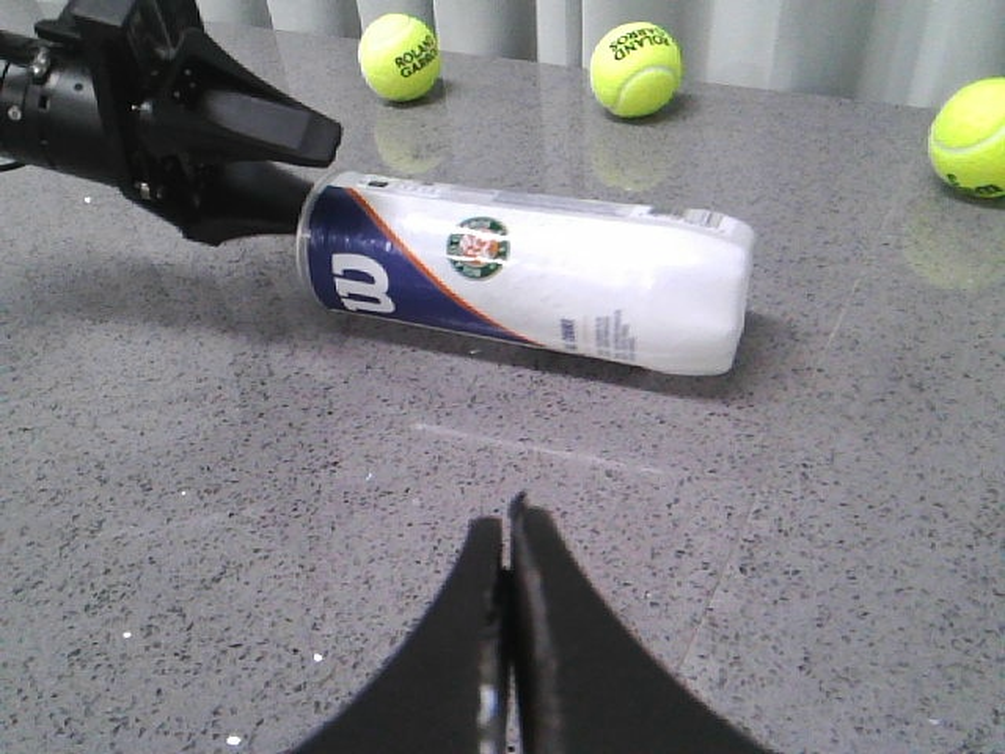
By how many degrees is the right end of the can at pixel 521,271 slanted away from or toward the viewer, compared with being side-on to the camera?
toward by 20°

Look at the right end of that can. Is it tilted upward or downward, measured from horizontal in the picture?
down

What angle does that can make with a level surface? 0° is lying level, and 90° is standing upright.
2°

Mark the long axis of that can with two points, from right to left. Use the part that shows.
746,311 and 298,230

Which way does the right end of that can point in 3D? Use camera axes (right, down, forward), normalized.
x=0.93, y=0.21, z=-0.31

